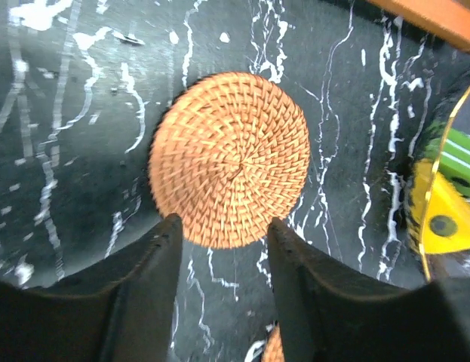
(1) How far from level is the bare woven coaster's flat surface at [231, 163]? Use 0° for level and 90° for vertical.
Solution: 1°.
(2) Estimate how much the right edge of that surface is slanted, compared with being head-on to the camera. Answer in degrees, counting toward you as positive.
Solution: -28
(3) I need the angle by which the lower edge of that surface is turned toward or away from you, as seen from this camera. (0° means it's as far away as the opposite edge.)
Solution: Away by 13°.
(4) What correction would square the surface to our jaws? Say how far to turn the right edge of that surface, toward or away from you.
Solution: Turn it toward me by 27°.
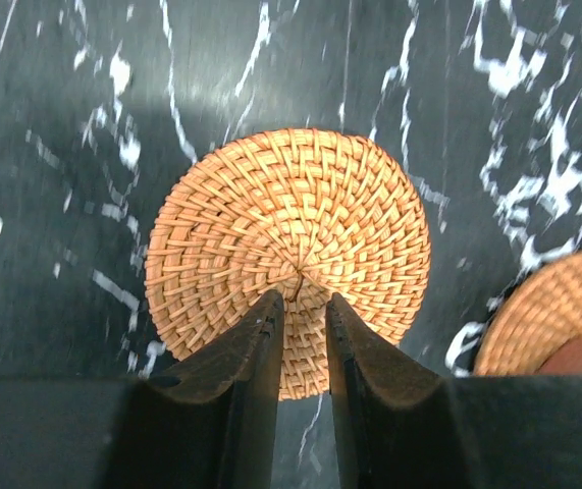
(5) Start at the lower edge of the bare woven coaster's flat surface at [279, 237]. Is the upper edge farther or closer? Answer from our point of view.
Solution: Closer.
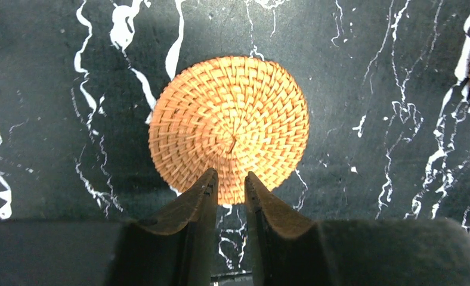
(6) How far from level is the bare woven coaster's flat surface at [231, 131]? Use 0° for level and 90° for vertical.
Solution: 2°.
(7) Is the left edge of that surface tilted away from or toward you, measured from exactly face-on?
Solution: Toward.
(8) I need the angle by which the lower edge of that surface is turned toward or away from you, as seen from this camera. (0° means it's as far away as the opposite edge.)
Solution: Away by 20°.
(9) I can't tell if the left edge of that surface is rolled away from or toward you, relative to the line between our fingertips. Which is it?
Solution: Toward.
